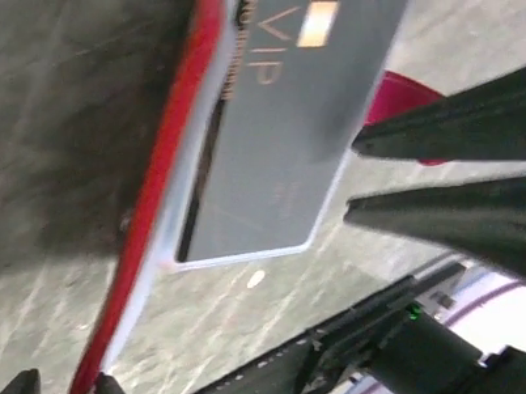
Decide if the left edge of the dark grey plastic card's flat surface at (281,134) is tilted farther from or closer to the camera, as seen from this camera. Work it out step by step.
Normal (right, down, forward): [0.60, 0.50, -0.63]
Result: Closer
